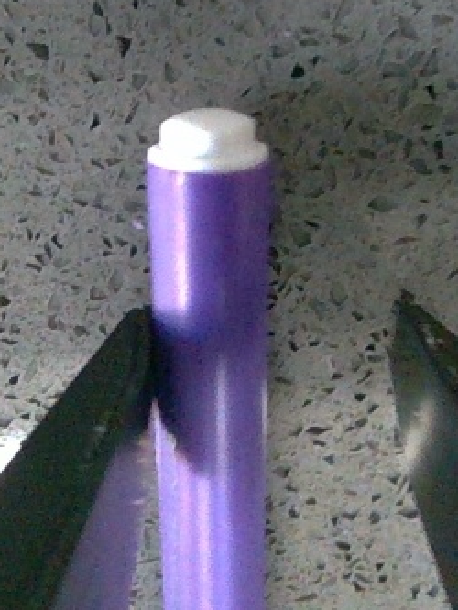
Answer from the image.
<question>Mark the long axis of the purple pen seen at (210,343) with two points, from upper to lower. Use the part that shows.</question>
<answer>(210,109) and (209,609)</answer>
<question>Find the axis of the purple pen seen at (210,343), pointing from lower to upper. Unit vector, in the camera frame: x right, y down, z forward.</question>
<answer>x=0.01, y=-0.90, z=-0.44</answer>
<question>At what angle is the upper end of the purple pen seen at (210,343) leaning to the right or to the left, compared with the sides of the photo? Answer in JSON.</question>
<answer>{"direction": "none", "degrees": 0}</answer>
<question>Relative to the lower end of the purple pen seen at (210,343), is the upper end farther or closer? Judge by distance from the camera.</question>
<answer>closer</answer>
